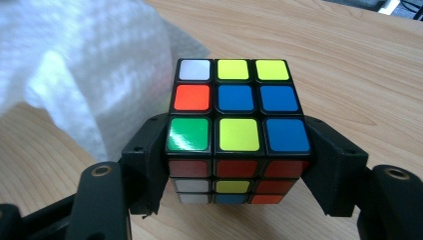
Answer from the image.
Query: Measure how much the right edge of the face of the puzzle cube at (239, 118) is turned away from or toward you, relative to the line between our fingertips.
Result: toward by 1 deg
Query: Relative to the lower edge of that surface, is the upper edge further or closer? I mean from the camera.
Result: further
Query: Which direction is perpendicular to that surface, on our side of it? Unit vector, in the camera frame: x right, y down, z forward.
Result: x=-0.01, y=-0.59, z=-0.80
